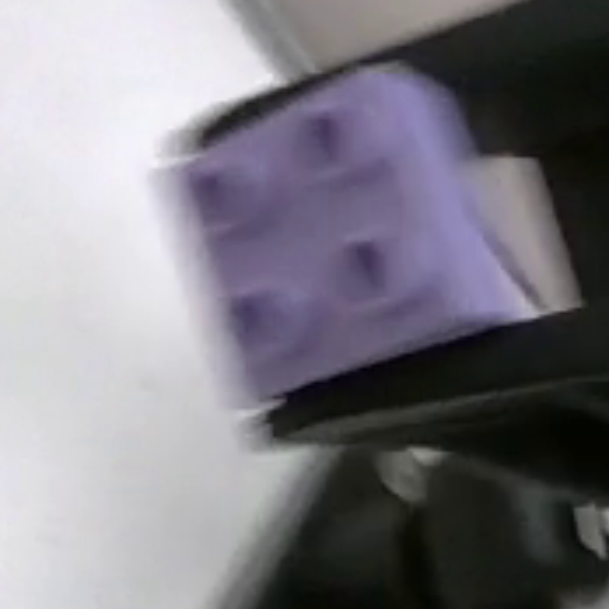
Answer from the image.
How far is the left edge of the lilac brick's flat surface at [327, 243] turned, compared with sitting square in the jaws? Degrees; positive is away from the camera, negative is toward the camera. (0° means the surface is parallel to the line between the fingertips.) 18
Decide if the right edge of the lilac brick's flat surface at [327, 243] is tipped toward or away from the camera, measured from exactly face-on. Toward the camera.
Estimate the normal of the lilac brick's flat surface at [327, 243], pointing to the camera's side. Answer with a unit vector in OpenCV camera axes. (-0.33, 0.01, -0.94)
